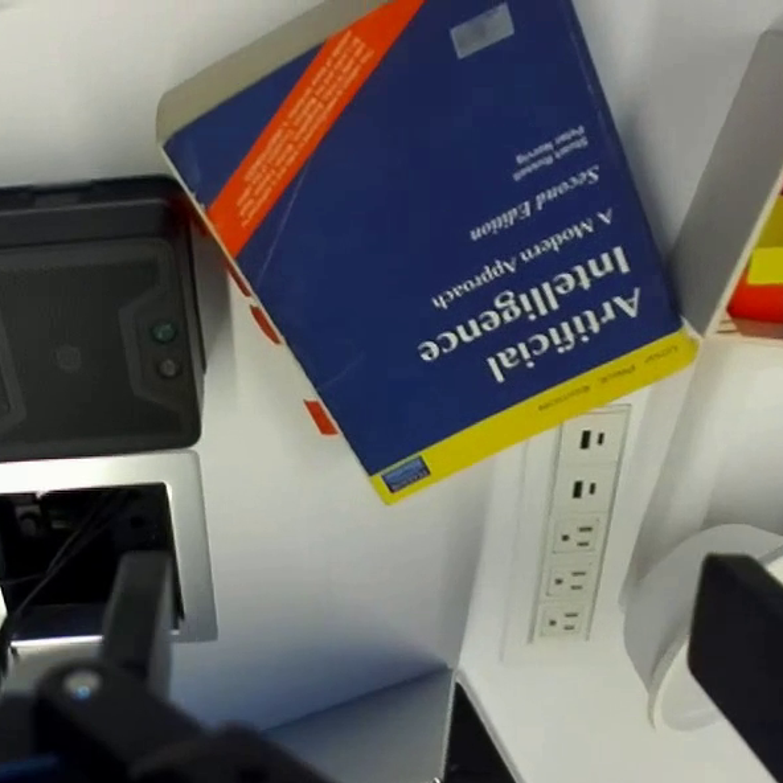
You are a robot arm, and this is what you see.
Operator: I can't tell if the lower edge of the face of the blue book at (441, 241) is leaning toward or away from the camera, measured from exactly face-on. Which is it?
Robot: Away.
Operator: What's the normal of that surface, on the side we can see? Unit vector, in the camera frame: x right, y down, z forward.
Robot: (0.17, 0.50, -0.85)
